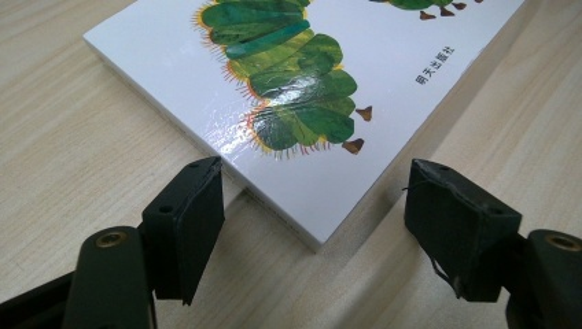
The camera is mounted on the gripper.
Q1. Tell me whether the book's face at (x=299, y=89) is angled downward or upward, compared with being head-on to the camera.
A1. Up

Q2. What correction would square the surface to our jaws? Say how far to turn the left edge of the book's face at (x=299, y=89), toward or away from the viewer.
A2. 0°

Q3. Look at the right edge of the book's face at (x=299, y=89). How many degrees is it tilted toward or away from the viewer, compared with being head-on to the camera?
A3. Away by 2°

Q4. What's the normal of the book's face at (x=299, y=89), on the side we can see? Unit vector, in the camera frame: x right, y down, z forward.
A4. (0.01, -0.41, -0.91)

